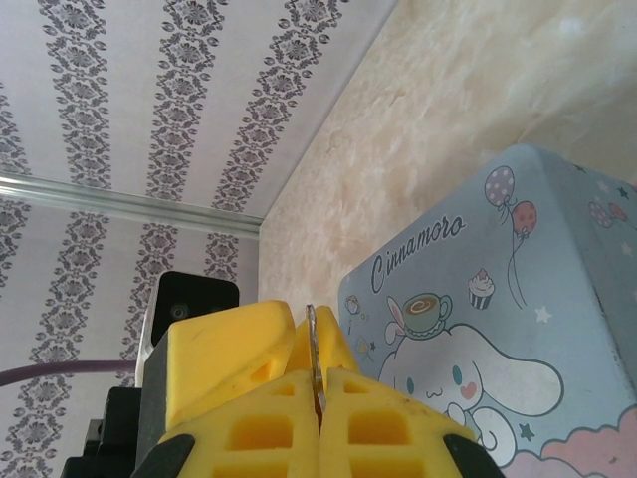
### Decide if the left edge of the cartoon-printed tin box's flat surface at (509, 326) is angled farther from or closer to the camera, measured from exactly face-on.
farther

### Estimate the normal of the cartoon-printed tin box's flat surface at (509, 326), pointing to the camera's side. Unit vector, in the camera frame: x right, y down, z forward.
(-0.91, -0.14, -0.38)

